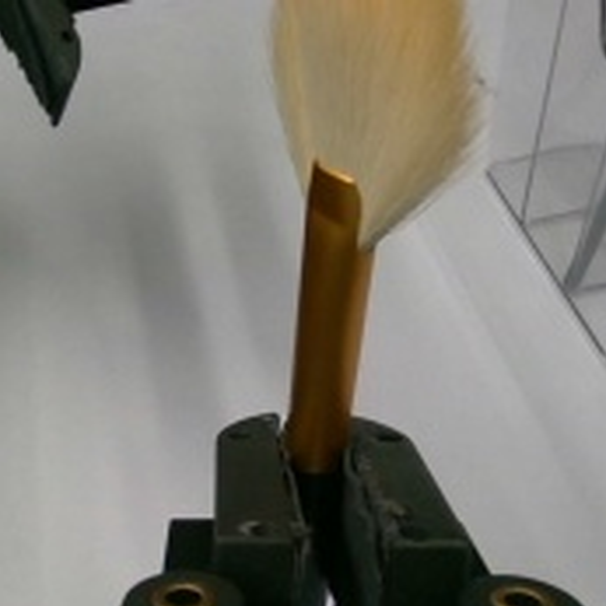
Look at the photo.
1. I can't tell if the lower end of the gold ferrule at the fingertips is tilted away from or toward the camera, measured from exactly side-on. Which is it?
Away from the camera
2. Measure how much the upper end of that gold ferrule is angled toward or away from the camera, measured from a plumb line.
Away from the camera by 26°
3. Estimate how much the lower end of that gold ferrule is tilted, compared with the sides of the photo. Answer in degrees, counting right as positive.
-5
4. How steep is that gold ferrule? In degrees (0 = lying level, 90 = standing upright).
63°
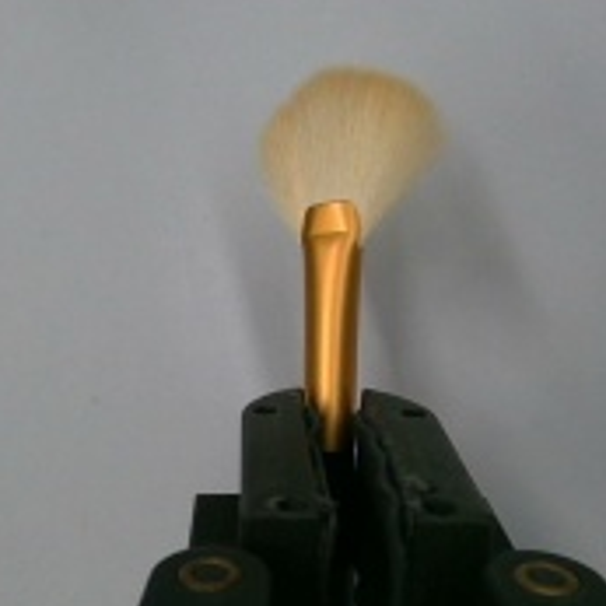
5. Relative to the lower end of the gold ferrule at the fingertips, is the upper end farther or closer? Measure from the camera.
Closer
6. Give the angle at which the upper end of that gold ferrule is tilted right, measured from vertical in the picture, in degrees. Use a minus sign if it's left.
0
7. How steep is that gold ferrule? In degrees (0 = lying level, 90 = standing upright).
30°
